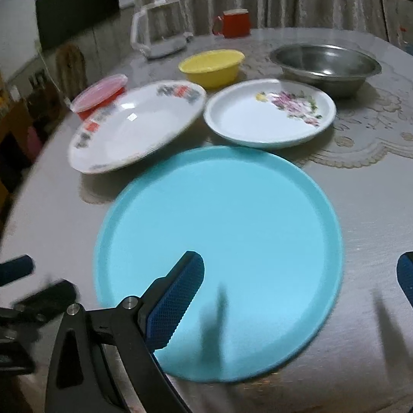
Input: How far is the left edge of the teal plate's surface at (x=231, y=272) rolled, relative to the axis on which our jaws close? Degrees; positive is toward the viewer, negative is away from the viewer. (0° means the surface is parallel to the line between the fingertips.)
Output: 4
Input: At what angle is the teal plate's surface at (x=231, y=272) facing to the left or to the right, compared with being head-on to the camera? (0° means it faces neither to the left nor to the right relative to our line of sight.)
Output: 10 degrees to the left
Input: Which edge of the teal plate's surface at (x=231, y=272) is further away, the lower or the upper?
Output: The upper edge
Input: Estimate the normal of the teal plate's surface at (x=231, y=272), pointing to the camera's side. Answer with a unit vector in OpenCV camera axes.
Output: (-0.22, -0.61, -0.76)
